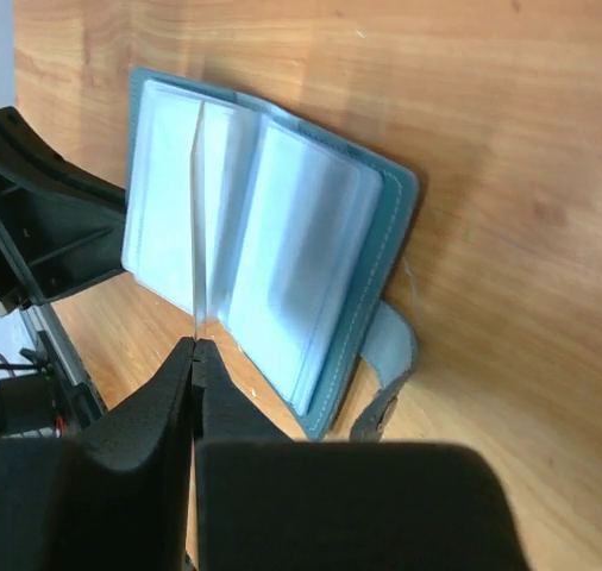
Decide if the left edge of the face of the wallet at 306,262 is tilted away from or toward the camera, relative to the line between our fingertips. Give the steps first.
Normal (right, down, forward): x=-0.75, y=0.09, z=-0.66
Line between the fingertips: x=0.99, y=0.00, z=0.15
Result: away from the camera

